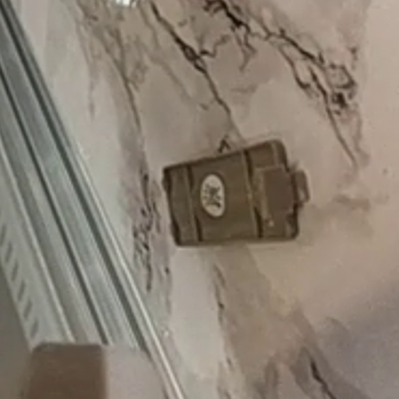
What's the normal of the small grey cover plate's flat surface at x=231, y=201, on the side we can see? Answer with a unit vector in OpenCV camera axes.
x=-0.85, y=0.16, z=-0.51
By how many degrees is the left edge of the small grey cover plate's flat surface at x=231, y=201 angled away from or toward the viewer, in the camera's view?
away by 57°
